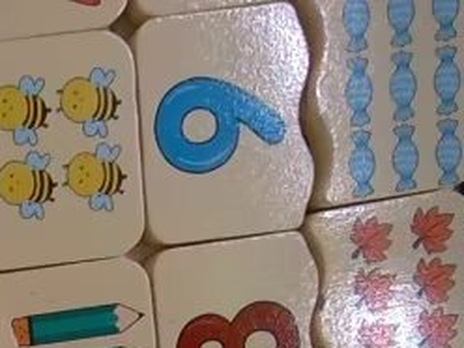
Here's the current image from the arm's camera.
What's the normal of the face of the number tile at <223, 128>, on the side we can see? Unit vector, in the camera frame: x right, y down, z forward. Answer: [0.45, -0.18, -0.87]
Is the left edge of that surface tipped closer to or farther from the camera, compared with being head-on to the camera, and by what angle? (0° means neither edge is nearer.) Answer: Closer to the camera by 27°
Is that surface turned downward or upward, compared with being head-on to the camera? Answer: Upward
